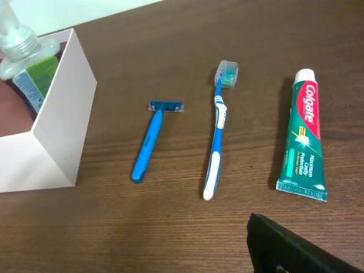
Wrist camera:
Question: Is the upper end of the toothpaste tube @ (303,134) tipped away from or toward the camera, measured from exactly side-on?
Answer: Away.

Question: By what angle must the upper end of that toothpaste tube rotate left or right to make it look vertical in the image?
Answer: Turn it left by 2°.

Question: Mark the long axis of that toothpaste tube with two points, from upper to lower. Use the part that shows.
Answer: (306,68) and (300,198)

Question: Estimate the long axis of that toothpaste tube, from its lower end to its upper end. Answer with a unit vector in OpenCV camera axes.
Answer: [0.24, -0.82, 0.52]

